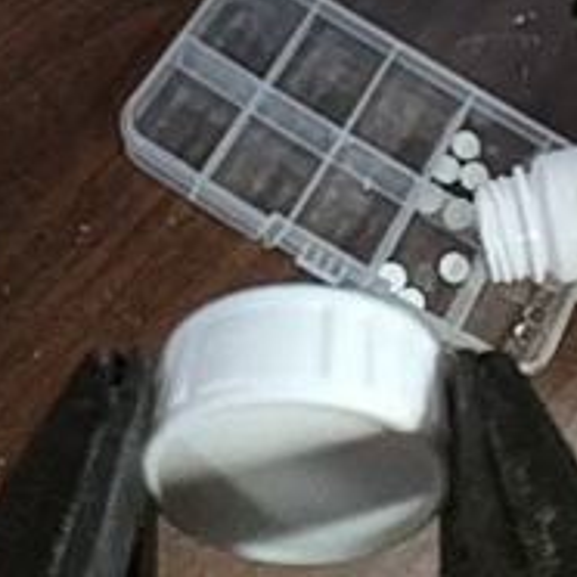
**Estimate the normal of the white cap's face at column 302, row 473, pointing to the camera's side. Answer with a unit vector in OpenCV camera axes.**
x=-0.04, y=0.68, z=-0.73

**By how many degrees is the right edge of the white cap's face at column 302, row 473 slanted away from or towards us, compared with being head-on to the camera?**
towards by 3 deg

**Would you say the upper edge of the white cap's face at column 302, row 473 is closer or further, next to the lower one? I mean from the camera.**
closer

